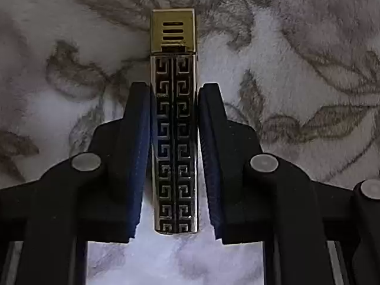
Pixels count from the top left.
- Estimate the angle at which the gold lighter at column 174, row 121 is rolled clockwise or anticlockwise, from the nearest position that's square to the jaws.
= 0 degrees
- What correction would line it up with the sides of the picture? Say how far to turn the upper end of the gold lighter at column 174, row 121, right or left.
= 0 degrees
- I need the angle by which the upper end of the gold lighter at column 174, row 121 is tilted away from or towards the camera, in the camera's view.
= 4 degrees towards
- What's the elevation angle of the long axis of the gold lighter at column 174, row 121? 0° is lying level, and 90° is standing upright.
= 3 degrees
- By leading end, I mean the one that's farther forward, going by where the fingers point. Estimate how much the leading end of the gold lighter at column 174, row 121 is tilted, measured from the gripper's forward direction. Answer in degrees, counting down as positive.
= -58
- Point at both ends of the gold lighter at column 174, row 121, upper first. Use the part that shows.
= column 173, row 9 and column 173, row 233
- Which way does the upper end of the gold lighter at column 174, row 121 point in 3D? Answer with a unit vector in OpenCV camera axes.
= (0.00, -0.99, -0.12)
